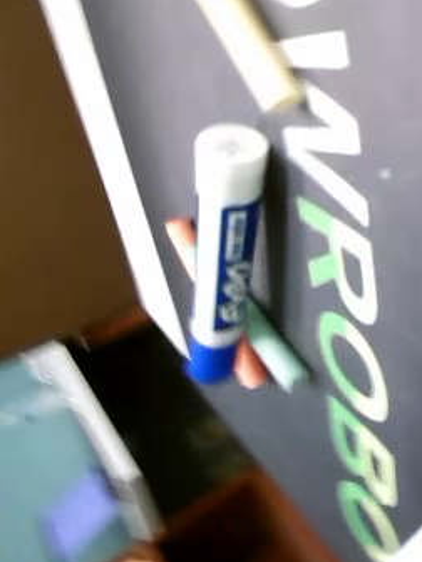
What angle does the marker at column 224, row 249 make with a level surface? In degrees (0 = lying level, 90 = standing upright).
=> 5°
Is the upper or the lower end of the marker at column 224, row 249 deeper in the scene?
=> Lower
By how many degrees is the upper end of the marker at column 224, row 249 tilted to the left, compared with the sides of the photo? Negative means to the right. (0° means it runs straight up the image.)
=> -4
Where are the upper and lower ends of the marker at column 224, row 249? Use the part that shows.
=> column 233, row 124 and column 215, row 381
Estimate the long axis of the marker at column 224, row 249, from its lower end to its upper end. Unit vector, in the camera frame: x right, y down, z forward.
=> (0.01, -0.64, -0.77)
